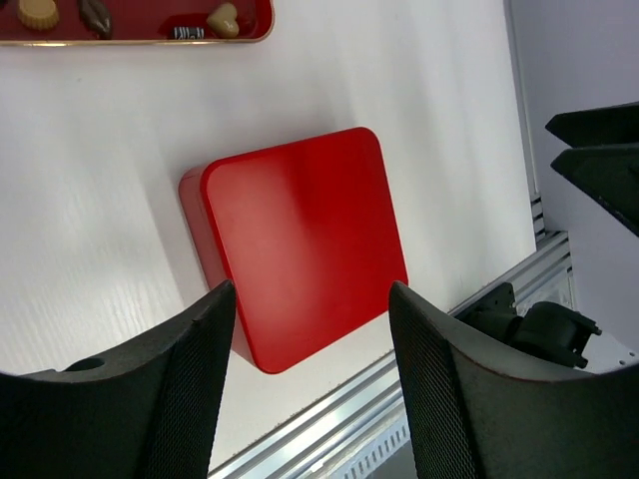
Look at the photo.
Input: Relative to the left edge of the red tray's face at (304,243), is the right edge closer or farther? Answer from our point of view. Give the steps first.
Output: Normal (right, down, forward): (0.55, 0.05, -0.83)
Result: farther
